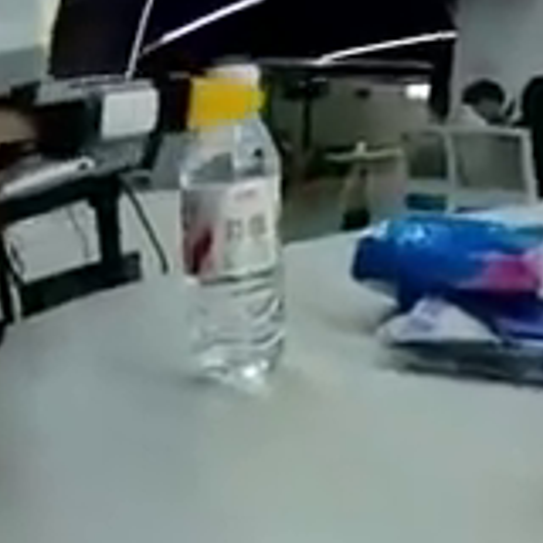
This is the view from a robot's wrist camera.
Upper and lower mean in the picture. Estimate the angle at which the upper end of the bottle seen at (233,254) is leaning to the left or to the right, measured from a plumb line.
0 degrees

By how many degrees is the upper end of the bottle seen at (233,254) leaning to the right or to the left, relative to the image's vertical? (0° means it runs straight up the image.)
left by 4 degrees

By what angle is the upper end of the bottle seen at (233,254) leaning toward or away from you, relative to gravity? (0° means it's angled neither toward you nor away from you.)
away by 3 degrees

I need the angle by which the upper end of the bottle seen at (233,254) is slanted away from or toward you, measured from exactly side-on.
toward by 6 degrees

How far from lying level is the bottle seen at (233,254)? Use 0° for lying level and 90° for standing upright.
87 degrees

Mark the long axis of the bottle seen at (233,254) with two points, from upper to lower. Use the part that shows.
(229,120) and (247,387)

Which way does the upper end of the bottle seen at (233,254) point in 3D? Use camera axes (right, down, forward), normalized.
x=-0.10, y=-0.99, z=-0.12

